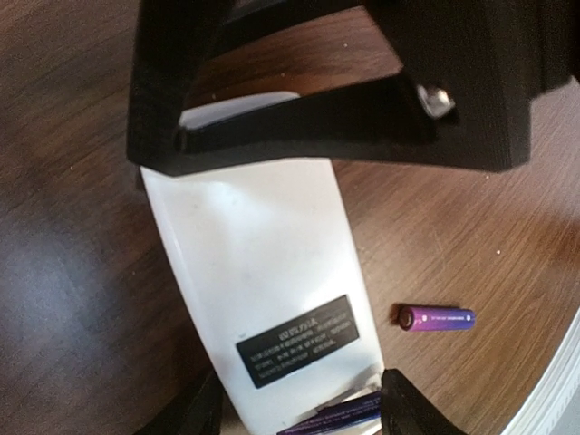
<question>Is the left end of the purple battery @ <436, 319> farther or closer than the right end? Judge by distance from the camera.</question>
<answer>Closer</answer>
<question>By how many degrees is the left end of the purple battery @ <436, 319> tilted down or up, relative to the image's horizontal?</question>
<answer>1° up</answer>
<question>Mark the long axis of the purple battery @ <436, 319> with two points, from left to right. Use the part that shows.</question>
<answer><398, 318> and <475, 319></answer>
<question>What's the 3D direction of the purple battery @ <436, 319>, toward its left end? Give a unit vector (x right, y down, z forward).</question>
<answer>(-0.94, -0.19, -0.27)</answer>
